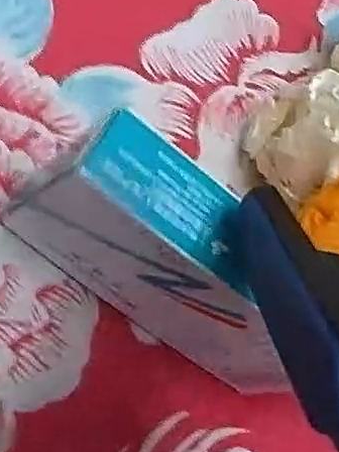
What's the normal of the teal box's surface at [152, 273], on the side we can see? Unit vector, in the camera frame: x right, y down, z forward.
[-0.38, 0.77, -0.51]
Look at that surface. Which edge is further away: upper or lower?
lower
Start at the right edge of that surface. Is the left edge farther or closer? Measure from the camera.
farther
